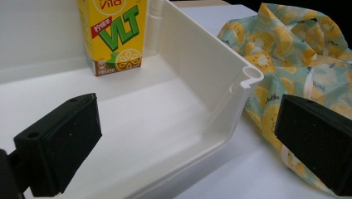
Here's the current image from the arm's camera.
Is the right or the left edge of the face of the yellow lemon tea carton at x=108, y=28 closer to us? The left edge
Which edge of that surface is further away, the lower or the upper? The lower edge
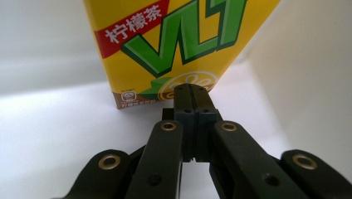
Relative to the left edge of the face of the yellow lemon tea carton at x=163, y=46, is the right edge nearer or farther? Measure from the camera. Farther
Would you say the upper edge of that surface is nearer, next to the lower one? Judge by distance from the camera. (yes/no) Yes
